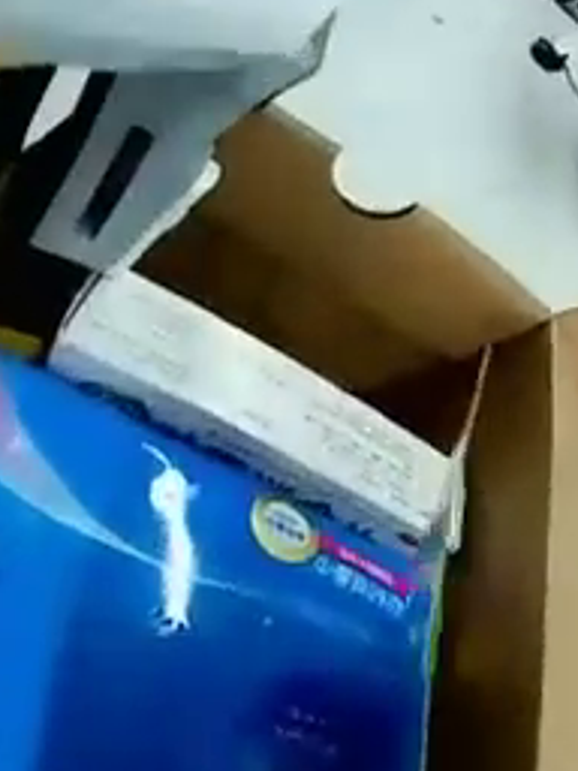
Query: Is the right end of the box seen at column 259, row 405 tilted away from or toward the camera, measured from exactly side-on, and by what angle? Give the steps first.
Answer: Ends: right column 442, row 515; left column 73, row 307
Axis, left to right (right, down, forward): (0.82, 0.52, 0.24)
Result: Away from the camera by 14°
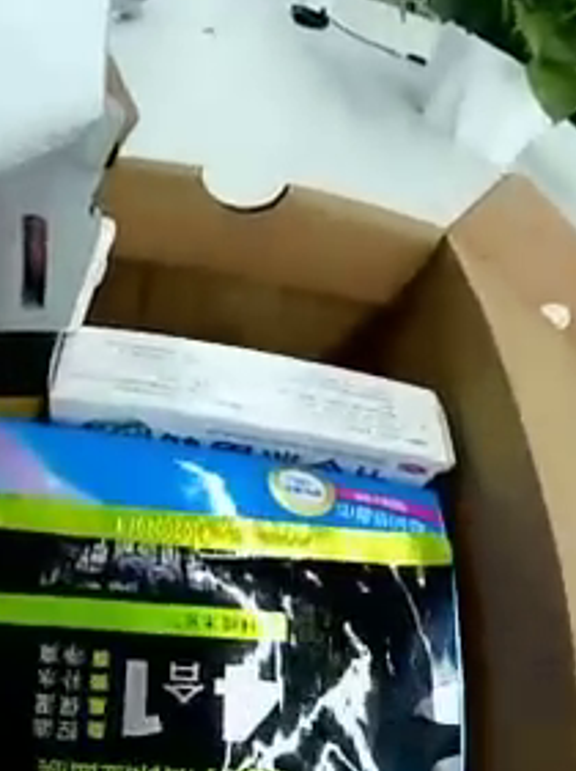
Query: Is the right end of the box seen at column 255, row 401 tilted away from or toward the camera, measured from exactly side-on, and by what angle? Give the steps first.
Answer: Ends: right column 454, row 451; left column 53, row 366
Axis, left to right (right, down, forward): (0.95, 0.21, 0.25)
Result: Away from the camera by 13°
